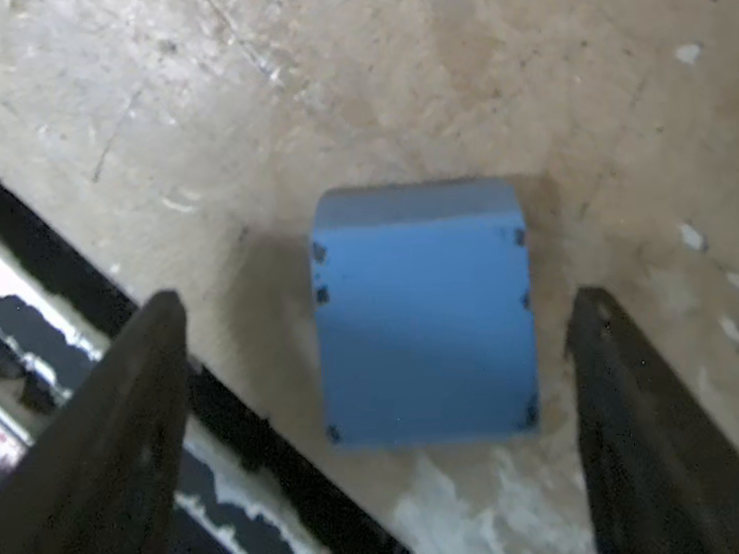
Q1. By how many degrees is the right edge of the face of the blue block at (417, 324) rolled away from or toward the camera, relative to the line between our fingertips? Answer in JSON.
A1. {"direction": "toward", "degrees": 2}

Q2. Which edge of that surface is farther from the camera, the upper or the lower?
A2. Lower

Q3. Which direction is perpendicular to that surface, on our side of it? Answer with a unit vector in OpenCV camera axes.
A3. x=-0.03, y=0.39, z=-0.92

